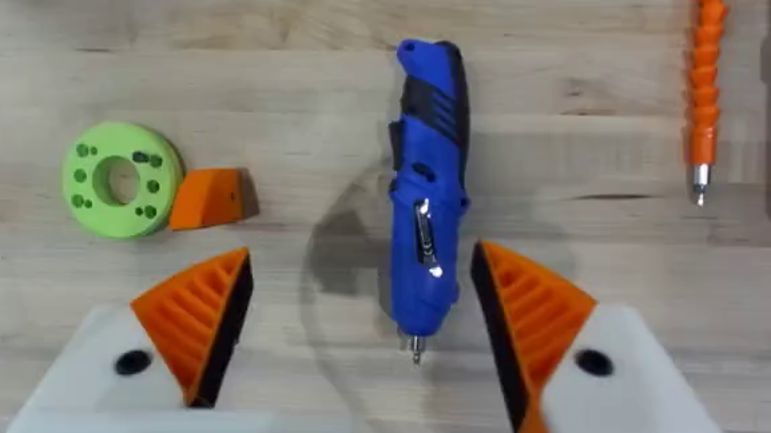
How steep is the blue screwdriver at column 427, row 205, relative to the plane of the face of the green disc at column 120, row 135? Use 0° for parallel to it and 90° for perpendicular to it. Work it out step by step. Ends: upper column 436, row 38; lower column 418, row 364
Axis, lower to upper (right, down, forward): (0.05, -1.00, 0.00)
Other normal: (-0.01, 0.05, -1.00)
Result: 3°
